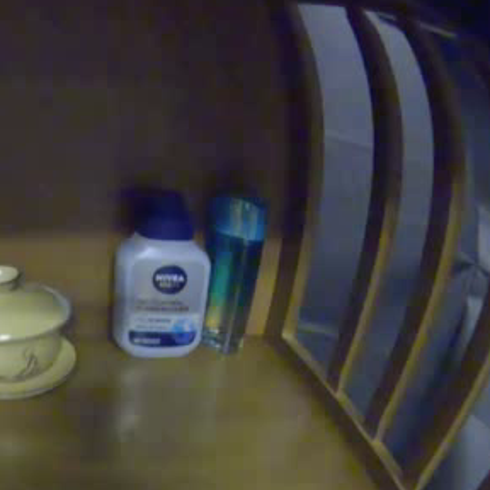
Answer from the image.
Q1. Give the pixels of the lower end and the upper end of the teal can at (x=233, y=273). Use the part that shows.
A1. (x=219, y=352) and (x=241, y=195)

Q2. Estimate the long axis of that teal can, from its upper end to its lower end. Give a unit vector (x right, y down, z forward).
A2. (-0.17, 0.92, 0.34)

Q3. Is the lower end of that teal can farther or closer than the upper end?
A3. Farther.

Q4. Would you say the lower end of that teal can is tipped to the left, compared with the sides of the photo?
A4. Yes.

